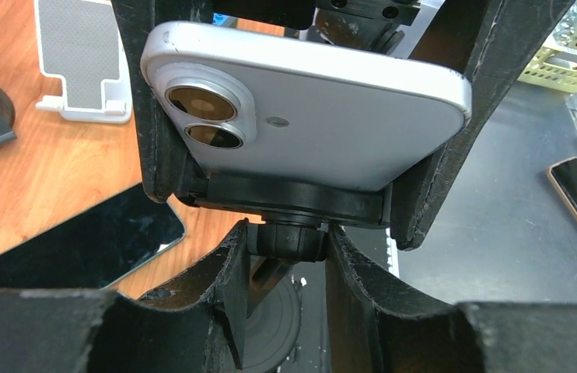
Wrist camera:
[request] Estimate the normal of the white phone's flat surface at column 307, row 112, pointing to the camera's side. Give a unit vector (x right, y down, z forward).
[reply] [-0.12, 0.94, -0.33]
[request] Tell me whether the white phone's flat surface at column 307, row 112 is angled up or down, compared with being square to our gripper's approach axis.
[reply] Down
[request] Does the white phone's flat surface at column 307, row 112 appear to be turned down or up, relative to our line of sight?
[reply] Down
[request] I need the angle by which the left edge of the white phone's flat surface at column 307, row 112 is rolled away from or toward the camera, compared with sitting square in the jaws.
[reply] 6° away
